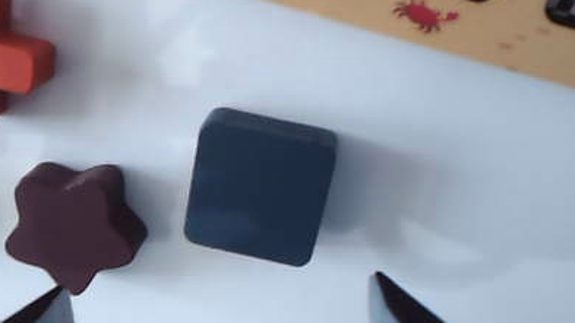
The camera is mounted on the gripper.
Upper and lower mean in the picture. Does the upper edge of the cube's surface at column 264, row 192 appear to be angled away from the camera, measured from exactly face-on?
no
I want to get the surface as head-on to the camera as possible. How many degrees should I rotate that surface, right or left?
turn it 6° right
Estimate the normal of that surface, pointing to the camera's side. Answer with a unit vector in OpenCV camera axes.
[-0.07, 0.34, -0.94]
